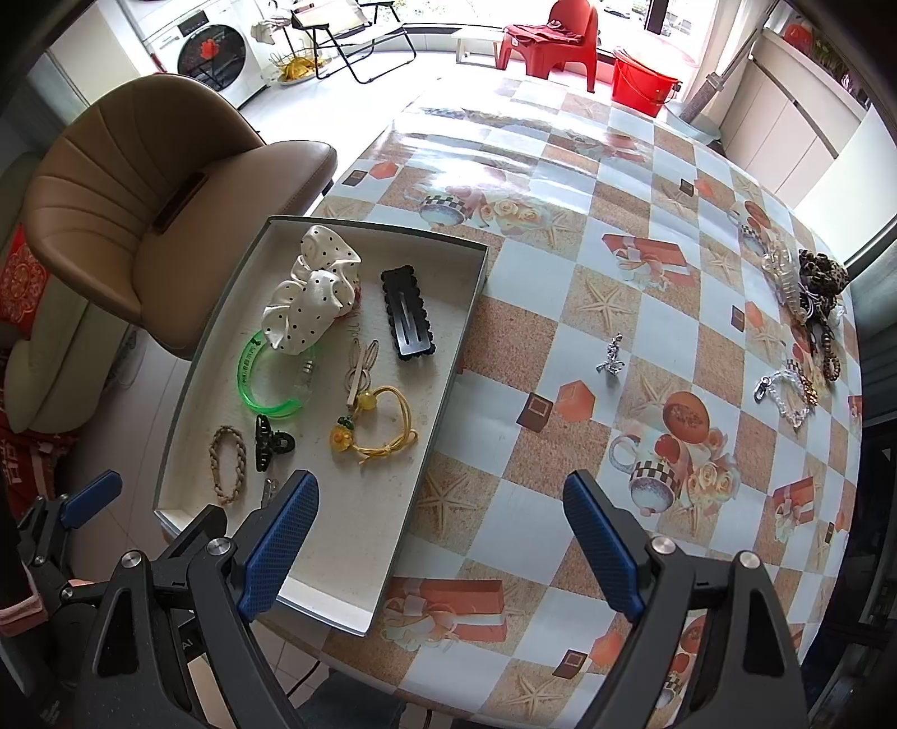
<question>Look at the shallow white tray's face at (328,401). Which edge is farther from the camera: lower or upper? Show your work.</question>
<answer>Normal (right, down, forward): (-0.04, -0.30, -0.95)
Result: Upper</answer>
